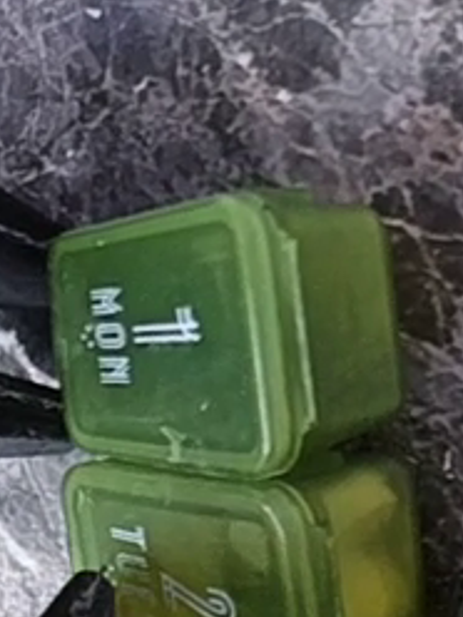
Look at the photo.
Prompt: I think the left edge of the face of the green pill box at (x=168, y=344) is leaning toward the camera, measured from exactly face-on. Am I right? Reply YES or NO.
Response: NO

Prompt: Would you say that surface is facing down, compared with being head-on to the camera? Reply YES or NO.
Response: YES

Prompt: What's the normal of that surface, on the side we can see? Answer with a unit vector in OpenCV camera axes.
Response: x=-0.68, y=0.07, z=-0.73

